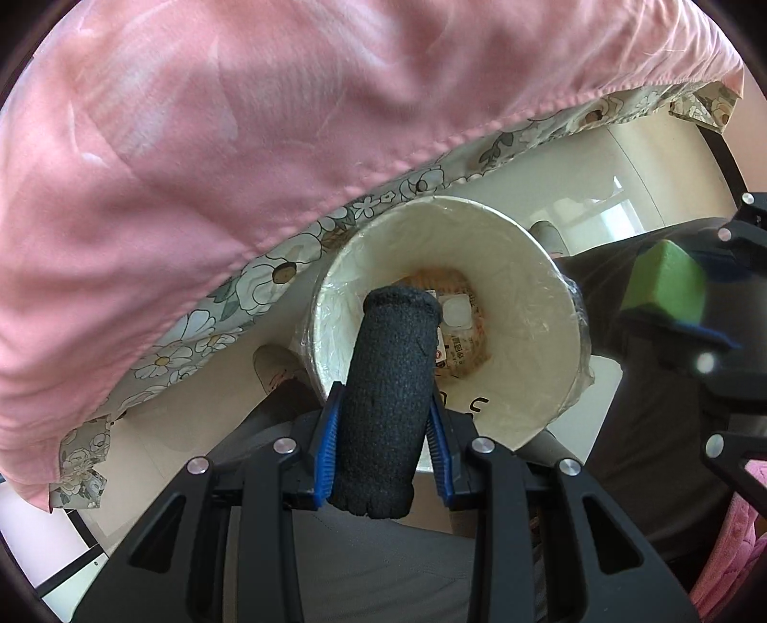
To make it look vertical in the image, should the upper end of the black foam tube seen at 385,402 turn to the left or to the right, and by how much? turn it 9 deg left
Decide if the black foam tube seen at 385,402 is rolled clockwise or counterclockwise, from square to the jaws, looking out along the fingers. CW
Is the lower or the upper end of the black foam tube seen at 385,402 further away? upper
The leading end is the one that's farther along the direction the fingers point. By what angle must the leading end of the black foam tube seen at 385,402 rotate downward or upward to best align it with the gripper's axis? turn it 48 deg down
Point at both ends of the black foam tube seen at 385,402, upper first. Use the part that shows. 403,286 and 366,517
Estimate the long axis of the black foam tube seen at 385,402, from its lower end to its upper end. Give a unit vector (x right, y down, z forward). (0.16, -0.87, 0.47)
